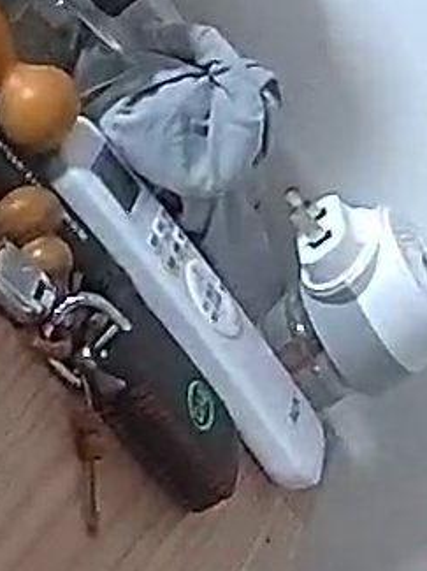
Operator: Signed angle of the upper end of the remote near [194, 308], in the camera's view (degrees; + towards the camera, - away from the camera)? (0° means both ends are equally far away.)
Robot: 20
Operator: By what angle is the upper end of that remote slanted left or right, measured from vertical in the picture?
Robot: Left by 38°.
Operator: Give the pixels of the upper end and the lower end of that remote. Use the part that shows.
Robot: [56, 143] and [323, 479]
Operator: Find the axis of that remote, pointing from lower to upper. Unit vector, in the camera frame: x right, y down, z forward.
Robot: [-0.61, -0.72, -0.32]
